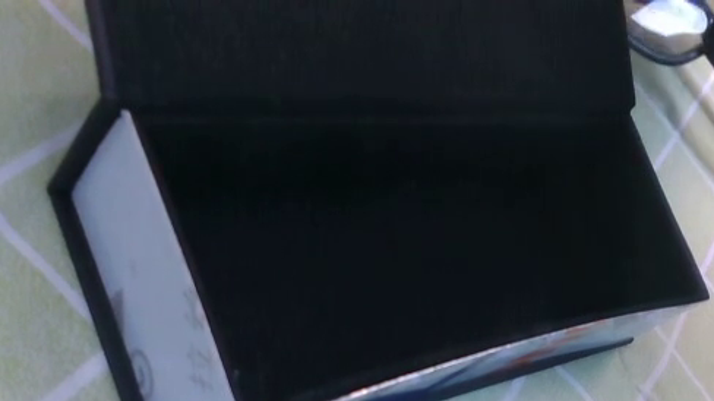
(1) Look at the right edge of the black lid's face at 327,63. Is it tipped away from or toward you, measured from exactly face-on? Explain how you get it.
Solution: Normal (right, down, forward): [0.57, -0.18, -0.80]
Result: away
